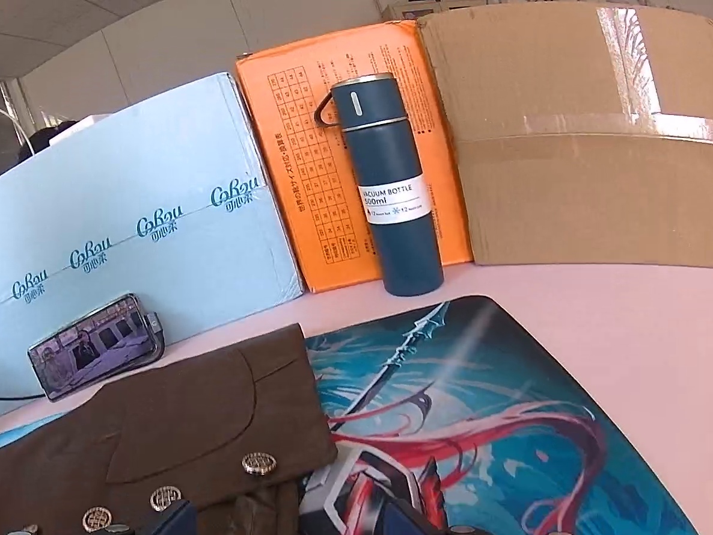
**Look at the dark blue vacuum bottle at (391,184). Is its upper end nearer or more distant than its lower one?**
Nearer

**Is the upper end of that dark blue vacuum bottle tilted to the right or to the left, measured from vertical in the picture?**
To the left

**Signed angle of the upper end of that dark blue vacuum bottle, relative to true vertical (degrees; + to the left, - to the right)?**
1

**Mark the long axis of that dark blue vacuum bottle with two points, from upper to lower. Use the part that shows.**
(361,76) and (416,295)

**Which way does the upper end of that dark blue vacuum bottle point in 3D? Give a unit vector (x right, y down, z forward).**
[-0.23, -0.92, -0.31]

